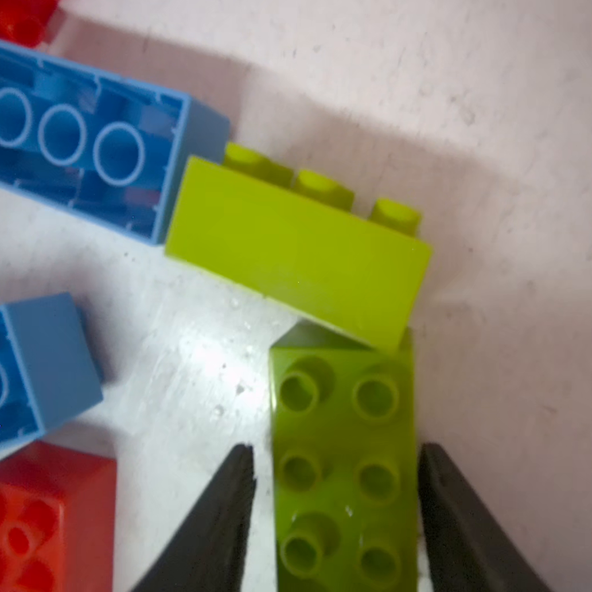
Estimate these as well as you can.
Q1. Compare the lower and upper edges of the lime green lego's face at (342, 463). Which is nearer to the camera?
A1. Upper

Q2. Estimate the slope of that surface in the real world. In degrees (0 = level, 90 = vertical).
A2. 7 degrees

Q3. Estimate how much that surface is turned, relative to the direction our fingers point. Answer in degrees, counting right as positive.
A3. -7

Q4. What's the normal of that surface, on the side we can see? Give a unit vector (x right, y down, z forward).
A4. [-0.19, 0.19, -0.96]

